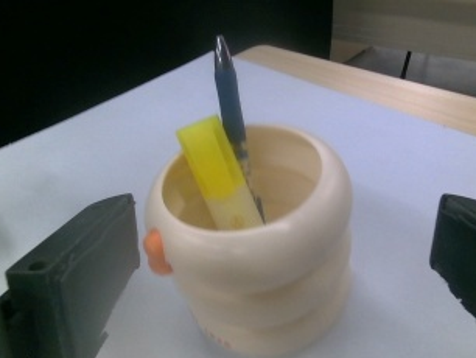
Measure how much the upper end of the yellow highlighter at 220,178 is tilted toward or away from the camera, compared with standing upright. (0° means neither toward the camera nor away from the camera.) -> Away by 25°
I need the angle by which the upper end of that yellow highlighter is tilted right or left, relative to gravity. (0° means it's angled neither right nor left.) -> Left by 6°
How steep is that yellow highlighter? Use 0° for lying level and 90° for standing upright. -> 65°
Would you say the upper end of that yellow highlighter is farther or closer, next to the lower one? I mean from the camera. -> Closer
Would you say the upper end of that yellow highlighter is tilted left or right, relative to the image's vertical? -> Left
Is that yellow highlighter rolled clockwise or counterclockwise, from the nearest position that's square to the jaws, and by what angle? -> Counterclockwise by 21°
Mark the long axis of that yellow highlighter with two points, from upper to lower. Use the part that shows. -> 197,122 and 243,233
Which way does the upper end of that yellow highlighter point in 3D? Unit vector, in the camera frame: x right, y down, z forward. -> [-0.36, -0.90, -0.25]
